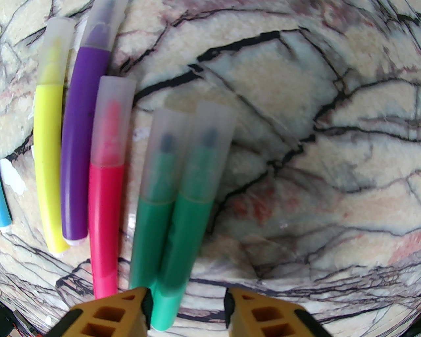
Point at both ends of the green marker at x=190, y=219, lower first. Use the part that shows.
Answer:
x=157, y=330 and x=221, y=104
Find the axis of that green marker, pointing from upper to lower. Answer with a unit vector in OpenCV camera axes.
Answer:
[-0.26, 0.94, 0.21]
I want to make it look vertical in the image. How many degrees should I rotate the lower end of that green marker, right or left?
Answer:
Turn it 16 degrees right
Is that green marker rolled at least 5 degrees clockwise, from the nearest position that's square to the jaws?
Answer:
Yes
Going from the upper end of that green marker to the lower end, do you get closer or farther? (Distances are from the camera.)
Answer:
Farther
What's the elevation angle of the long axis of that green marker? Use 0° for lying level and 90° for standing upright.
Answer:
3 degrees
